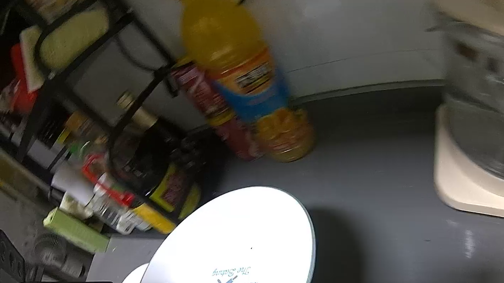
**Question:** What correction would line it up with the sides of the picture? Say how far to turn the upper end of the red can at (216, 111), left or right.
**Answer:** turn it 39 deg right

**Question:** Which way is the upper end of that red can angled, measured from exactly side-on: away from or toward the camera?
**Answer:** toward

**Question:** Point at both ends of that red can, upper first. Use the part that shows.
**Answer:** (178, 63) and (255, 160)

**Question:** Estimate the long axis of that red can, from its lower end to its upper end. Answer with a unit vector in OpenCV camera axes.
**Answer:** [-0.54, -0.73, -0.41]

